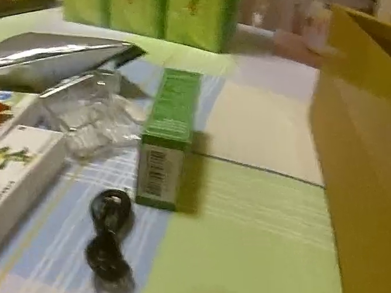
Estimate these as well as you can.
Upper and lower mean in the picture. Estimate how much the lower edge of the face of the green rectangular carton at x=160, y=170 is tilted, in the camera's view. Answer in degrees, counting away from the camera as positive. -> 33
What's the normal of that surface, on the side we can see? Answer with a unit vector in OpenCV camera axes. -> [-0.06, 0.49, -0.87]
